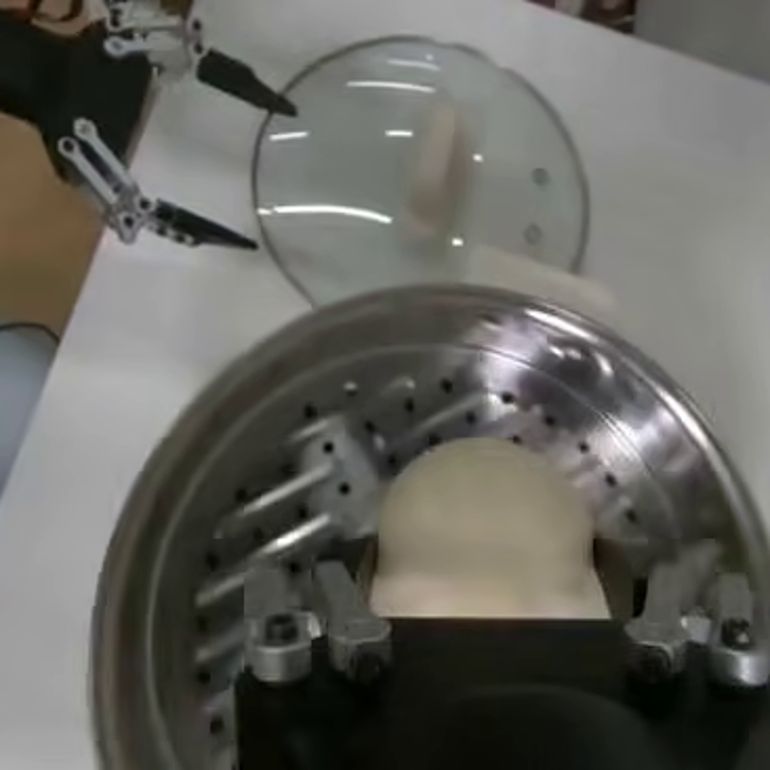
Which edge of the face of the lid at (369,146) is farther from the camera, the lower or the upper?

upper

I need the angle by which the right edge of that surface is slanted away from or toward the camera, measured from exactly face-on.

away by 4 degrees

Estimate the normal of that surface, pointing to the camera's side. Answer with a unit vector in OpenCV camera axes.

[0.07, -0.27, -0.96]

